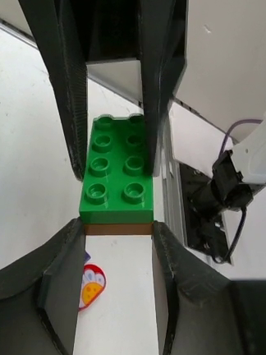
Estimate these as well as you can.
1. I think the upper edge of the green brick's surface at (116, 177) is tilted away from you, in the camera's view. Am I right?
Yes
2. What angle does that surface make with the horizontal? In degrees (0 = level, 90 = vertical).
39 deg
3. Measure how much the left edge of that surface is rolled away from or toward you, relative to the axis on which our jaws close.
4 deg away from me
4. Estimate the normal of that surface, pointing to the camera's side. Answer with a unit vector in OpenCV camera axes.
(-0.07, -0.67, -0.74)
